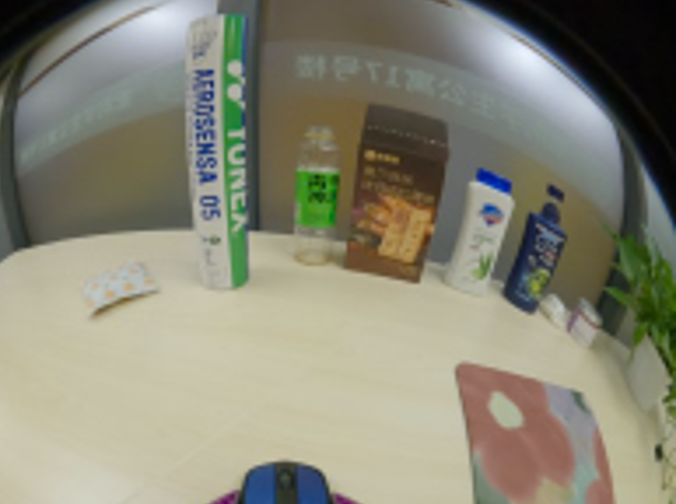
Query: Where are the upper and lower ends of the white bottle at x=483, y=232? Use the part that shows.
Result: x=496, y=174 and x=464, y=290
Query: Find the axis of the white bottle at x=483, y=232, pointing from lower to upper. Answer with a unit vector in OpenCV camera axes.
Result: (0.12, -0.92, -0.37)
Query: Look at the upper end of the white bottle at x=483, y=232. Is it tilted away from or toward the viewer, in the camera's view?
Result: toward
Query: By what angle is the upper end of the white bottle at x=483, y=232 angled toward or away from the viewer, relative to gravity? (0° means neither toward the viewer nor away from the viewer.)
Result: 1 deg away
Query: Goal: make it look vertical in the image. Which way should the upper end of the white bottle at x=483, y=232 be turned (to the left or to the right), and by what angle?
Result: turn it 15 deg left
